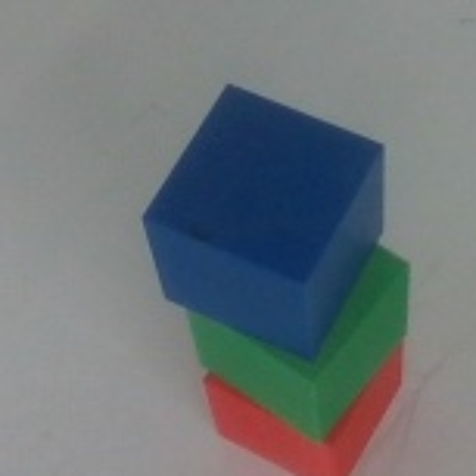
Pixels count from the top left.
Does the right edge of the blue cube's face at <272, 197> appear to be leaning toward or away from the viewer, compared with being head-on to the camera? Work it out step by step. Normal (right, down, forward): (-0.14, -0.49, -0.86)
Result: Toward
